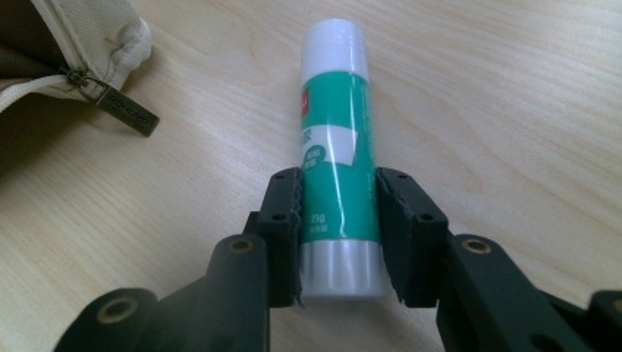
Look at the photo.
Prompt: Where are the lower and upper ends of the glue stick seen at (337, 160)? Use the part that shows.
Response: (343, 297) and (331, 19)

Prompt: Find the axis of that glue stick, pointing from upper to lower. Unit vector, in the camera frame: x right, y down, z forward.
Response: [0.01, 0.92, -0.39]

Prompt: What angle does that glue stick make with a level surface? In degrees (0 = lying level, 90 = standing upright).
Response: 1 deg

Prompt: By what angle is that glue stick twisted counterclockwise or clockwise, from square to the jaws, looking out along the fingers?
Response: counterclockwise by 1 deg

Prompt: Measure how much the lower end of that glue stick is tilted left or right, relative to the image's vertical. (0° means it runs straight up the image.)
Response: right by 3 deg

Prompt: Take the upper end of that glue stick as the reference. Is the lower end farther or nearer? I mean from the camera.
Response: nearer

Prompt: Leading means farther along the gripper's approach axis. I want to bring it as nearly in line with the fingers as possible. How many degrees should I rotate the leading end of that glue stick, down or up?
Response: turn it down by 49 deg

